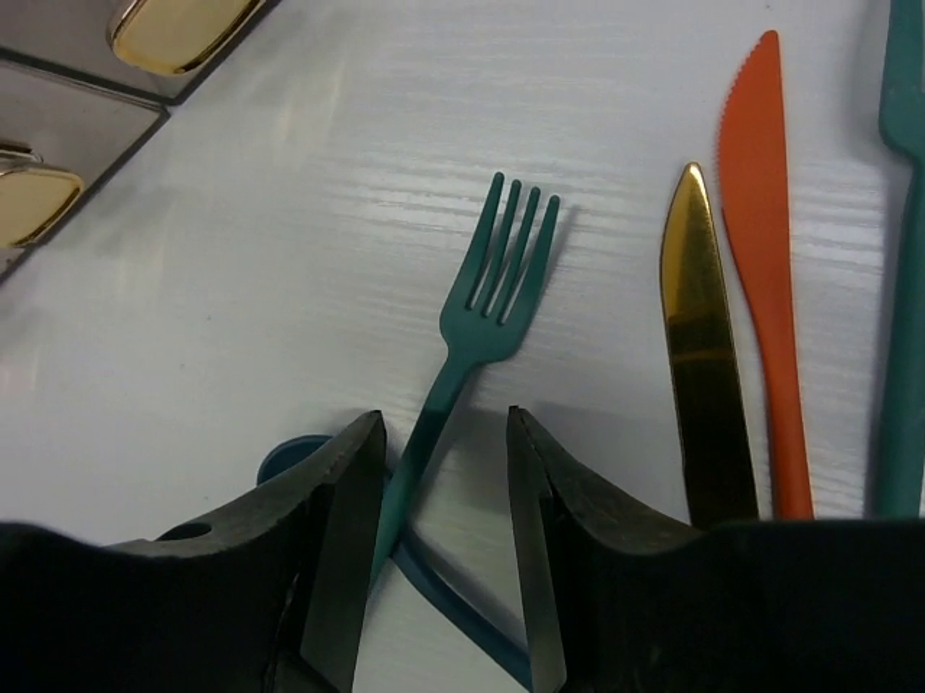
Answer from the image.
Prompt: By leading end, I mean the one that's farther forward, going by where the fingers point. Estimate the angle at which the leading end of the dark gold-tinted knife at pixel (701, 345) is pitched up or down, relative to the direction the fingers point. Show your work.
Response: Ends: upper (677, 166); lower (724, 529)
Axis, lower to upper (right, down, forward): [-0.17, -0.98, -0.09]
Fingers: [0.00, -0.76, 0.65]
Result: up by 46°

